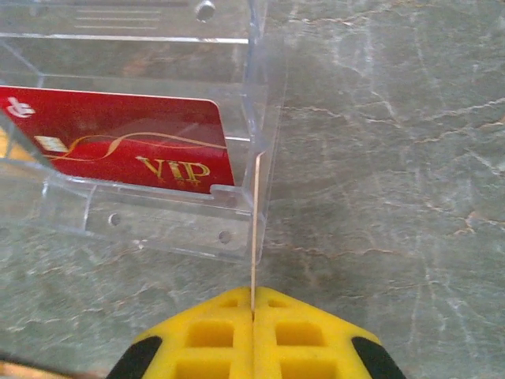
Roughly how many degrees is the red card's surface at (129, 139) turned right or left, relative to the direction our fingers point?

12° left.

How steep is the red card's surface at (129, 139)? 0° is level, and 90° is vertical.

58°.

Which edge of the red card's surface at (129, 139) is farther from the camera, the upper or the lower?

Lower.

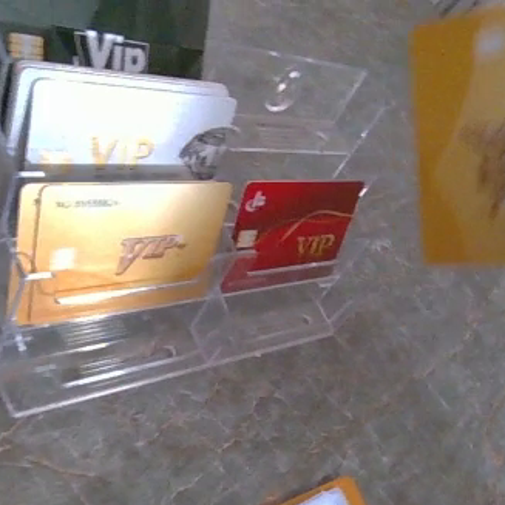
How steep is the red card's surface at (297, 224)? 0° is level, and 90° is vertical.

61°.

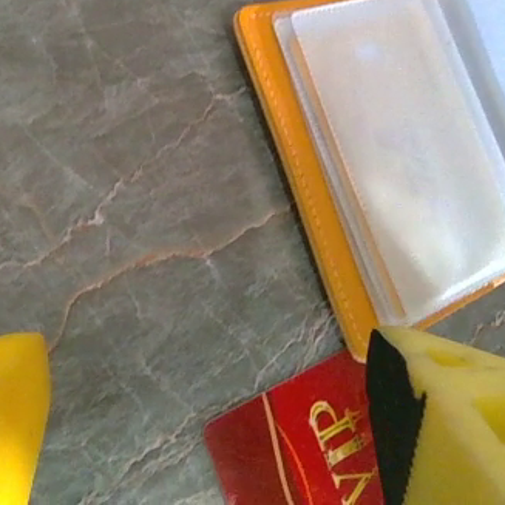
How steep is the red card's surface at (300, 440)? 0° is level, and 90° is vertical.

1°.

